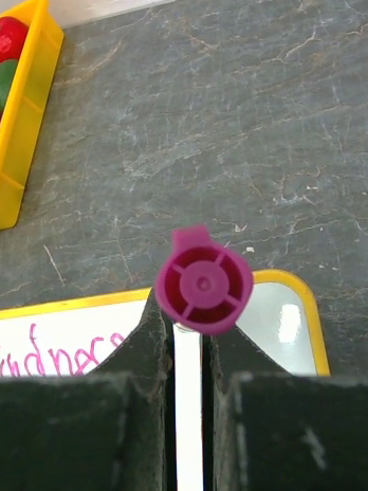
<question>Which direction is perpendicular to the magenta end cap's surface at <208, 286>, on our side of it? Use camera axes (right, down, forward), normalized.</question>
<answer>[-0.15, -0.02, -0.99]</answer>
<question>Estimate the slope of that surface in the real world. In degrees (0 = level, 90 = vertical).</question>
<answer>29°.</answer>
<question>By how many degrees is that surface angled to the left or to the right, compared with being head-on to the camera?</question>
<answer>5° to the left.</answer>
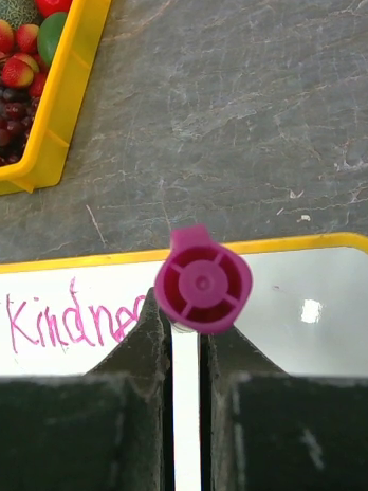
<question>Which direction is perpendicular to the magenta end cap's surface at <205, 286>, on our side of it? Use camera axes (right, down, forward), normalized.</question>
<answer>[-0.06, 0.10, -0.99]</answer>
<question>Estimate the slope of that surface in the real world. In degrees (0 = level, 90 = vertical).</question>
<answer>39°.</answer>
